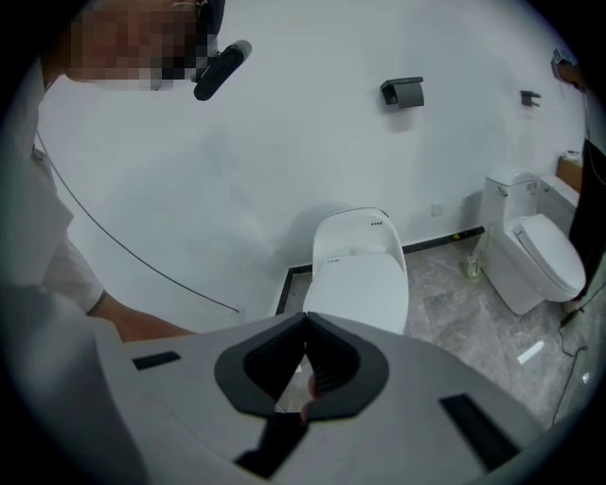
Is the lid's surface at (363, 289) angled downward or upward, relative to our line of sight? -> upward
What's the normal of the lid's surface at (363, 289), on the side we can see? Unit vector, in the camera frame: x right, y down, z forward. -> x=-0.42, y=-0.66, z=-0.63
